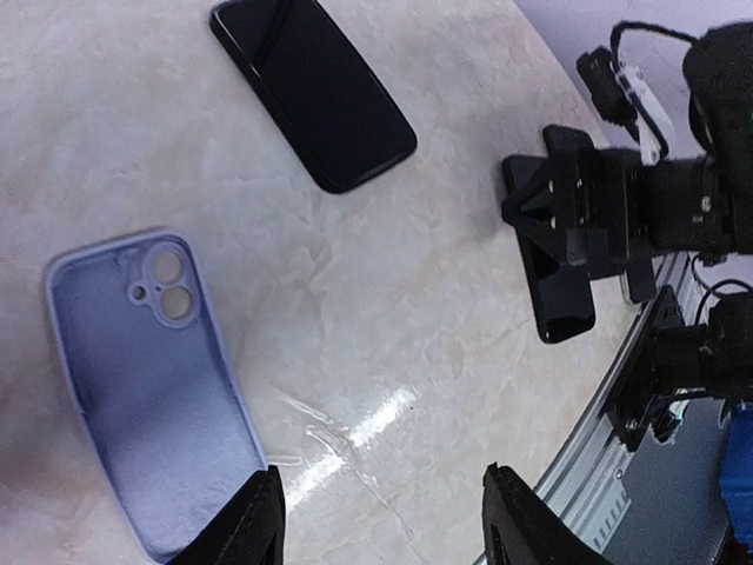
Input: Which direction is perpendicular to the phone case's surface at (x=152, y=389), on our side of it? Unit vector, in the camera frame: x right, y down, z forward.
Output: x=0.45, y=-0.18, z=-0.87
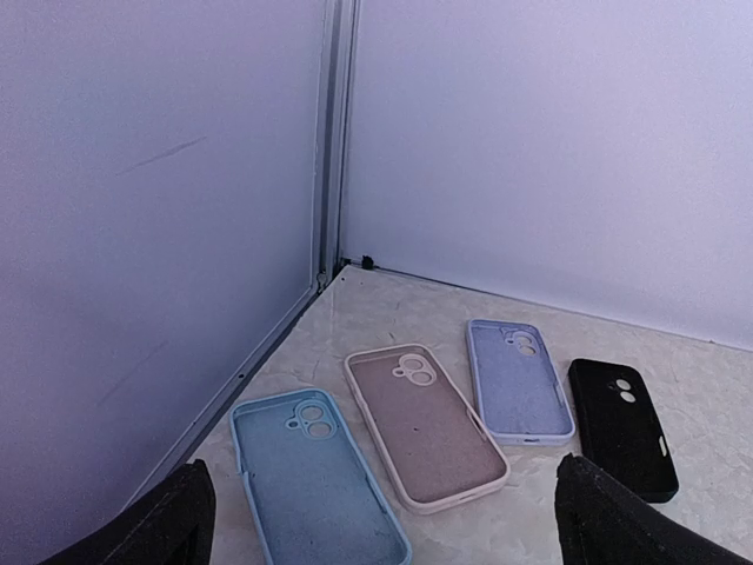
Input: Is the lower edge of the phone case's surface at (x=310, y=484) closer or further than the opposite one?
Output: Closer
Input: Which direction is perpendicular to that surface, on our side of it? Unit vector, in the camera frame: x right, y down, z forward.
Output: x=0.08, y=-0.87, z=-0.48
